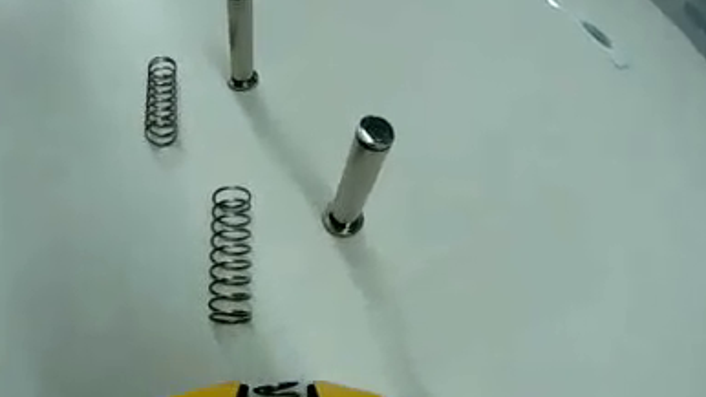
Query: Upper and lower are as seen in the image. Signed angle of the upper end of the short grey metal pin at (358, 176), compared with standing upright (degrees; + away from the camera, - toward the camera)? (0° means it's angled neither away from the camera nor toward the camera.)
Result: -1
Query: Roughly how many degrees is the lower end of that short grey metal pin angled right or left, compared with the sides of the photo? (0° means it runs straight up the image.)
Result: Left by 20°
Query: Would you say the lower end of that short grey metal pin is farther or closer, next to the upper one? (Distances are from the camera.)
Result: Farther
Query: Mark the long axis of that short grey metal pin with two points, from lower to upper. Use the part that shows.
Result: (336, 235) and (380, 117)
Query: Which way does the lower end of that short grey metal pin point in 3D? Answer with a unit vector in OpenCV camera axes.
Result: [-0.19, 0.49, 0.85]
